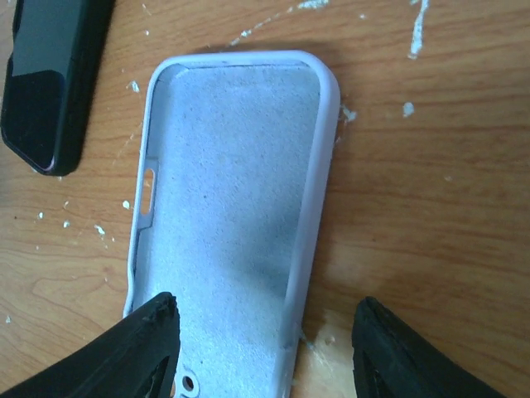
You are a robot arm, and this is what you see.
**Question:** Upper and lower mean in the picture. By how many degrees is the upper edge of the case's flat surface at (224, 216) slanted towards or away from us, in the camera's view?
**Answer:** 5 degrees towards us

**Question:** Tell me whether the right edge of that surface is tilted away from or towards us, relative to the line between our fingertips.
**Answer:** towards us

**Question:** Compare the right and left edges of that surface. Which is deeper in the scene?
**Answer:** the left edge

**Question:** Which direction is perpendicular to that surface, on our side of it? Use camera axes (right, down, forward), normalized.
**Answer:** [-0.50, 0.03, -0.86]

